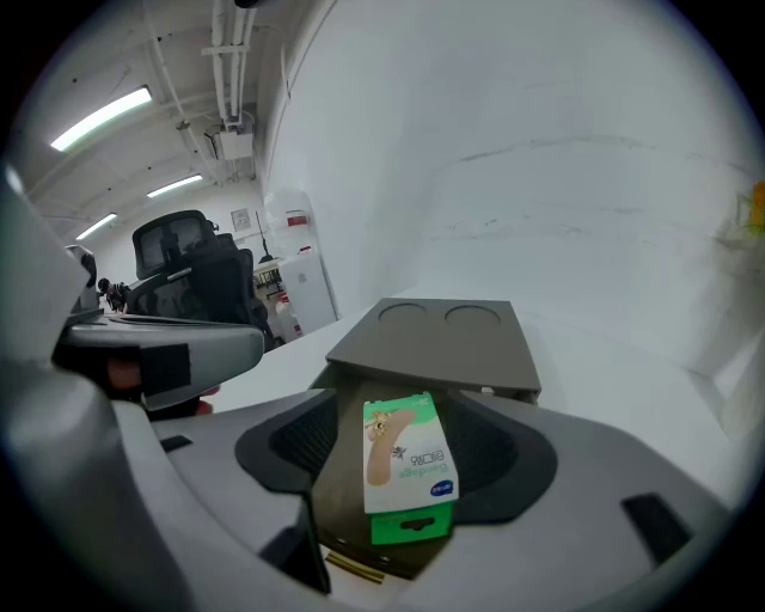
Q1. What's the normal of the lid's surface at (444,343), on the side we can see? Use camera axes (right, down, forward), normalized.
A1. [-0.17, -0.88, -0.43]

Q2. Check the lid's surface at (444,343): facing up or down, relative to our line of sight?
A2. Up.

